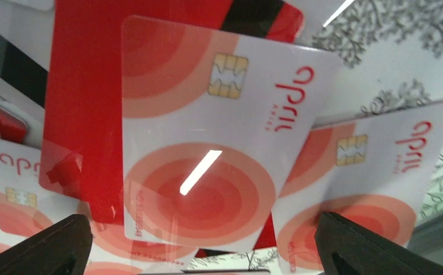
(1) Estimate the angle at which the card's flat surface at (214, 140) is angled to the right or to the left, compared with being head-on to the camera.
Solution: 1° to the right
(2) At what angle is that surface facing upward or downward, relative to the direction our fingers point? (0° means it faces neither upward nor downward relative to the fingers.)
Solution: 8° downward
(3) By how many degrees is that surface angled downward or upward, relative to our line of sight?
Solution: 34° downward
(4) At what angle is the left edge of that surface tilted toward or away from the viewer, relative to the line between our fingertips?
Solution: 0°
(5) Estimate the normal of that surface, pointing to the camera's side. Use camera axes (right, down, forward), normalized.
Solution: (0.05, 0.55, -0.84)
